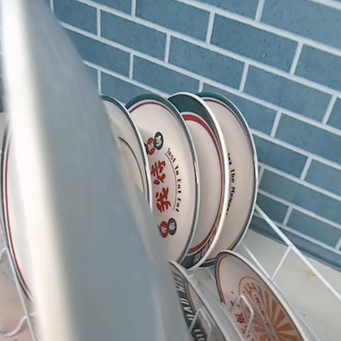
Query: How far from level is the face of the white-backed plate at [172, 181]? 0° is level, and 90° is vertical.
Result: 79°
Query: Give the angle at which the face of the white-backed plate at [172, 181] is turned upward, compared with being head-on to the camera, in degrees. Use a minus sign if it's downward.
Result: 1
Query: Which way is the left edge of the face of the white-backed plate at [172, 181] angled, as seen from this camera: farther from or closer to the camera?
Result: farther from the camera
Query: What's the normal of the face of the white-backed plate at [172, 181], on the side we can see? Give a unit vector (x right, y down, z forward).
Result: [-0.83, -0.03, -0.56]
